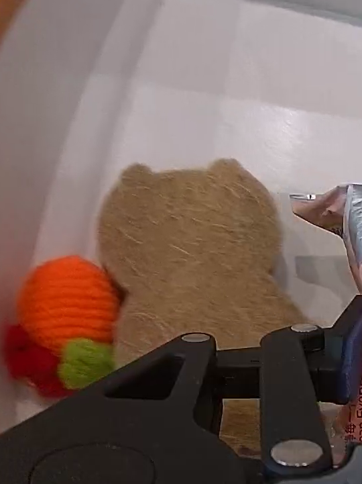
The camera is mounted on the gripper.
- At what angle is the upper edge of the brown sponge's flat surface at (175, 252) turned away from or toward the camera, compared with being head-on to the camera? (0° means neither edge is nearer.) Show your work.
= Normal (right, down, forward): x=-0.03, y=-0.42, z=-0.91
Result: 24° away from the camera.
